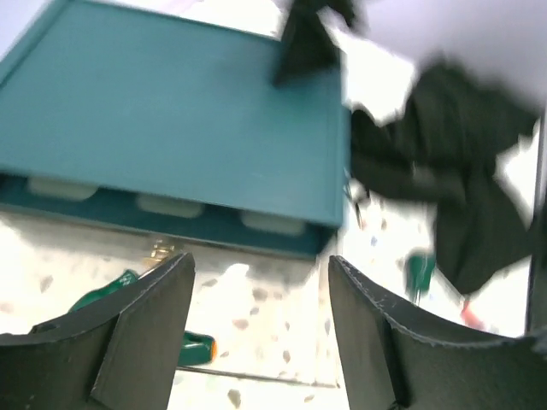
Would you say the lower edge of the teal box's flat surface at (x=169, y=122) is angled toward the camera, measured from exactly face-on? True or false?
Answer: True.
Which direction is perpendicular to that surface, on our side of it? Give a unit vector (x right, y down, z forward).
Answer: (0.14, -0.49, -0.86)
